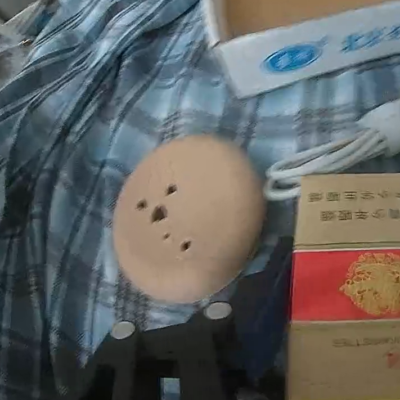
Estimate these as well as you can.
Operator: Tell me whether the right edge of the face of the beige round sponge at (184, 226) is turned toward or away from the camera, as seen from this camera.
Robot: toward the camera
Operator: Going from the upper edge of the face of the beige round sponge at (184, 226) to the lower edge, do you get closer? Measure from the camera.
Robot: yes
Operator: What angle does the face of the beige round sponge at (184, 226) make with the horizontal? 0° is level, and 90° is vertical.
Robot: 1°
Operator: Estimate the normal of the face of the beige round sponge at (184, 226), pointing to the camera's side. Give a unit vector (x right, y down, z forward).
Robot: (-0.43, -0.42, -0.80)
